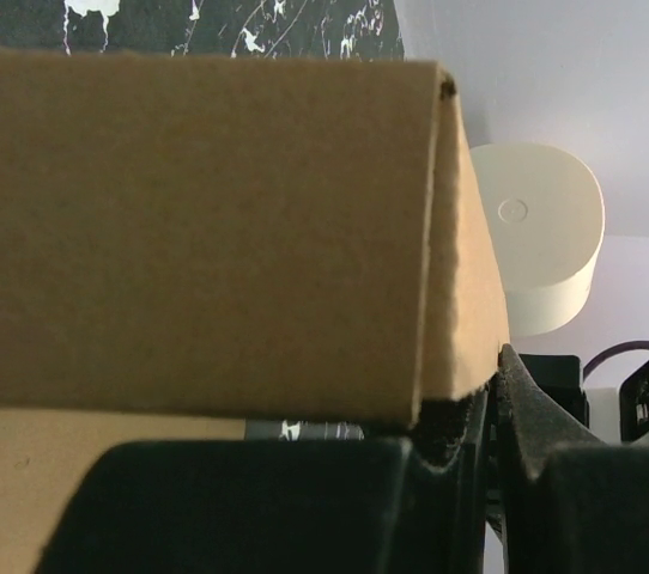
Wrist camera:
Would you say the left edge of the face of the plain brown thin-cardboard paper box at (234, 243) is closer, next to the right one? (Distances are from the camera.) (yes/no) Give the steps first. Normal (right, down, forward): x=-0.27, y=-0.21, z=-0.94
Result: No
